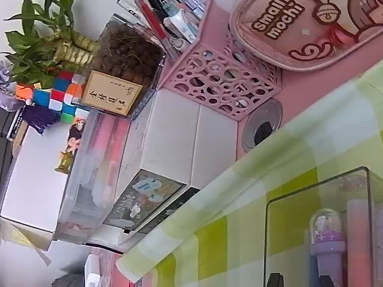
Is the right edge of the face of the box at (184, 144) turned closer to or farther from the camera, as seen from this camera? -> farther from the camera
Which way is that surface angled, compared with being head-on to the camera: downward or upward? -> upward
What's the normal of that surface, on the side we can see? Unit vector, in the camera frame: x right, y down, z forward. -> [0.48, -0.45, -0.75]
